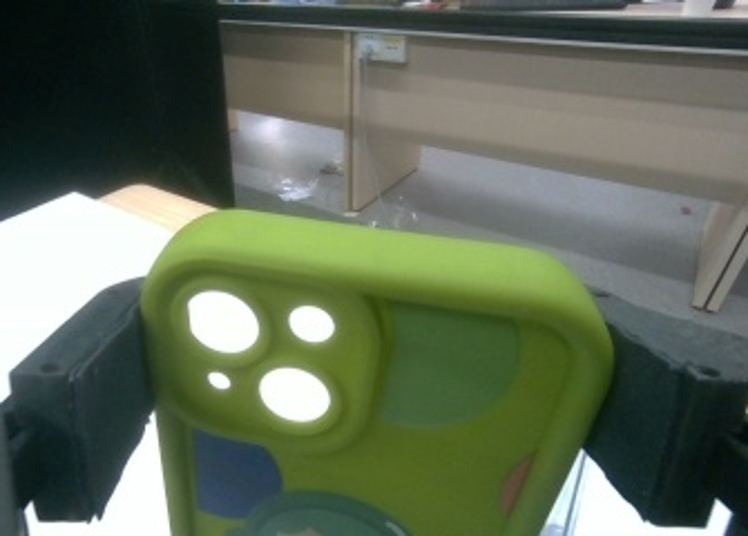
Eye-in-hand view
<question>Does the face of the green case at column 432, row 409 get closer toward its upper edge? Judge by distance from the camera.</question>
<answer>yes</answer>
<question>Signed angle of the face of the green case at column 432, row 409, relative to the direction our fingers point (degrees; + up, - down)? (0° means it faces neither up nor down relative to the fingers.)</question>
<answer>-5</answer>
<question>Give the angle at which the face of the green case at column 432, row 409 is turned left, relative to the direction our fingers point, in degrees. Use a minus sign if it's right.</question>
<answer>8</answer>
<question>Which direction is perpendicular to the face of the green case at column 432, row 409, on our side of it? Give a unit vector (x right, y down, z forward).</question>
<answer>(-0.01, 0.38, -0.93)</answer>
